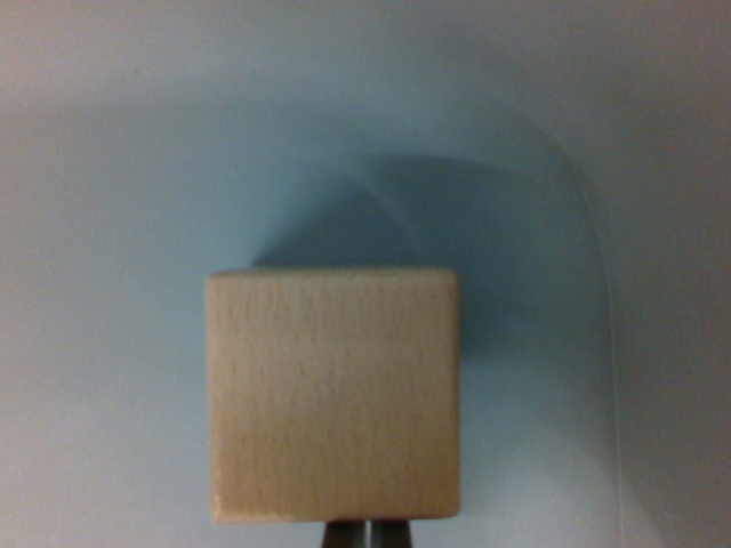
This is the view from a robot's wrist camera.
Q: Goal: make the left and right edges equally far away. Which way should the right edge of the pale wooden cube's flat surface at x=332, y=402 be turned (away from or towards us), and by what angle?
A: turn it 4 degrees away from us
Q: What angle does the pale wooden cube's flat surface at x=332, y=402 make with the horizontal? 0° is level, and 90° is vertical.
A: 5 degrees
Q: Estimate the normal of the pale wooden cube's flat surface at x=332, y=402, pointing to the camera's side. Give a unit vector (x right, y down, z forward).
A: [-0.03, -0.01, -1.00]
